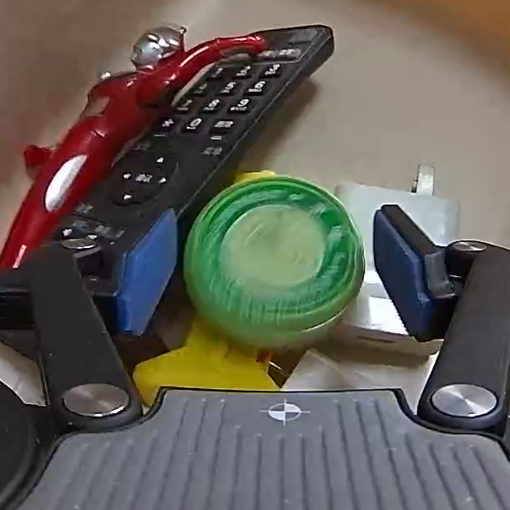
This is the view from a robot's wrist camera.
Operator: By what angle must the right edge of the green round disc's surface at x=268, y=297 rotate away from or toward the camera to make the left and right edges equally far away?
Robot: turn it away from the camera by 6 degrees
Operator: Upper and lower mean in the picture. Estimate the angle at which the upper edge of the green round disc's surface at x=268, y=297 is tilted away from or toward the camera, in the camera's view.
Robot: away by 2 degrees
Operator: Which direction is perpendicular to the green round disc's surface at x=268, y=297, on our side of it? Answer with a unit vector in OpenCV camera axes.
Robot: (-0.13, -0.09, -0.99)
